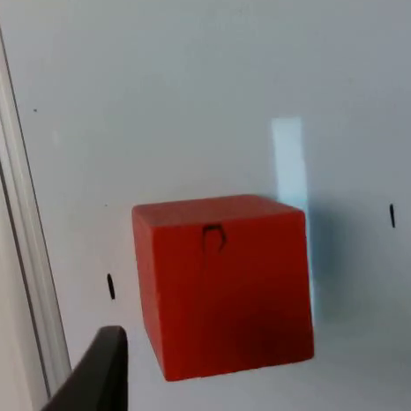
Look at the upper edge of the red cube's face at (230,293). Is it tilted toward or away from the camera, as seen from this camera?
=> toward
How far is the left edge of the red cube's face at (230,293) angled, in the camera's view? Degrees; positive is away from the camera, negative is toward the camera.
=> -17
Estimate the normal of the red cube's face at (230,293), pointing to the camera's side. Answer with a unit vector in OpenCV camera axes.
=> (0.24, 0.09, -0.97)
